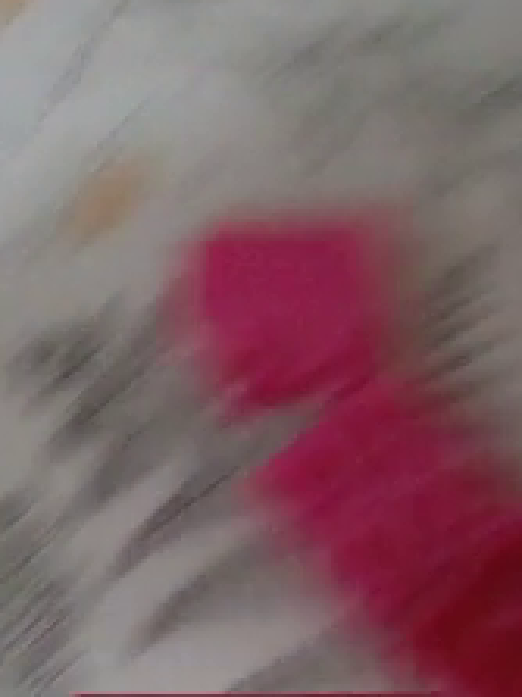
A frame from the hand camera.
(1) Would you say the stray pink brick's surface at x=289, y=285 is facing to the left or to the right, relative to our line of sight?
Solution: left
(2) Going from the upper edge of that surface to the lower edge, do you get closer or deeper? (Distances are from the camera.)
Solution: closer
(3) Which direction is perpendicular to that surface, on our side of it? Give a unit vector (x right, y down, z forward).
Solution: (-0.21, -0.34, -0.91)
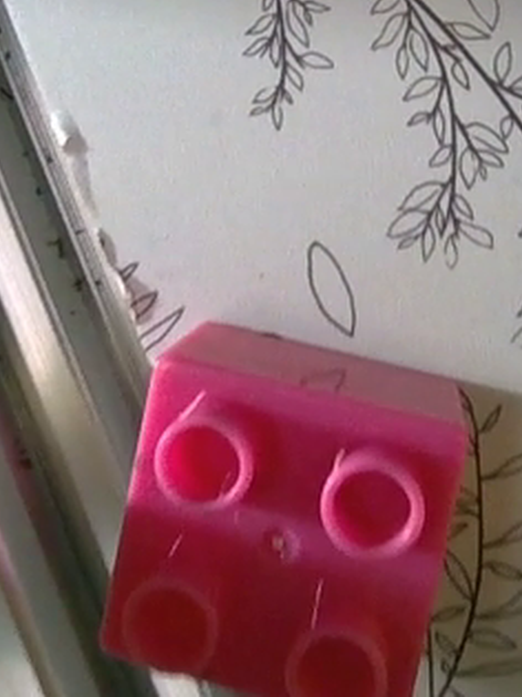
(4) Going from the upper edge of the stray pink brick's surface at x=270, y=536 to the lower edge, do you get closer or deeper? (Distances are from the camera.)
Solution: deeper
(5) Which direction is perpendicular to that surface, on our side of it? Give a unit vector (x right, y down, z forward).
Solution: (-0.14, 0.12, -0.98)
